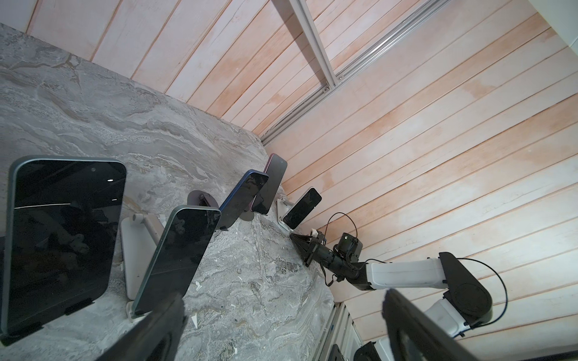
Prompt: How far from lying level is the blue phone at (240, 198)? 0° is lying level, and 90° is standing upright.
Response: 72 deg

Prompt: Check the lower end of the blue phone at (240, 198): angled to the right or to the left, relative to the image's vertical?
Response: to the left

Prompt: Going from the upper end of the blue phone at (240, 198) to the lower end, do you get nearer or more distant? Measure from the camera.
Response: more distant

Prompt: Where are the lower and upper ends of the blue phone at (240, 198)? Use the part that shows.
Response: (218, 229) and (260, 169)

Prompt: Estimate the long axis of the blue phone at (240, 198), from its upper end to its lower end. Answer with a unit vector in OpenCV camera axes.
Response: [-0.61, 0.74, 0.27]

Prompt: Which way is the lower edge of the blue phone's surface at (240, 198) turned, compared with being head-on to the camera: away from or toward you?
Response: away from me

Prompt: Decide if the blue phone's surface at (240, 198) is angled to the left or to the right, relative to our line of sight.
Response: to the right

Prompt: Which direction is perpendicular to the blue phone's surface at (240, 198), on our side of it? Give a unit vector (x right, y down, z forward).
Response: [0.64, 0.67, -0.37]

